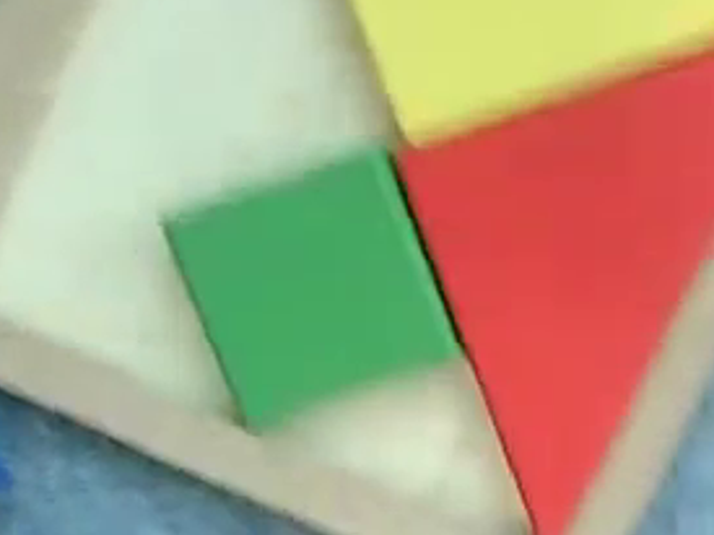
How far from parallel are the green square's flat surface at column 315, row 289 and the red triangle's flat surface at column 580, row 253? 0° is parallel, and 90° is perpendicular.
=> 2 deg
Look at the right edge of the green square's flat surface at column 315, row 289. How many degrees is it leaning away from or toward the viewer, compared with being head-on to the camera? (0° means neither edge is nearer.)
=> 19 deg toward the viewer
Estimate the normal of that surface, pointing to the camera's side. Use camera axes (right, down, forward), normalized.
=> x=-0.29, y=-0.01, z=-0.96
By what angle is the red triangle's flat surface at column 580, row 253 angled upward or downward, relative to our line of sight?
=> 2 deg upward
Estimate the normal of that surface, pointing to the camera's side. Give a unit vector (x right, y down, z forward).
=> x=-0.26, y=-0.01, z=-0.97
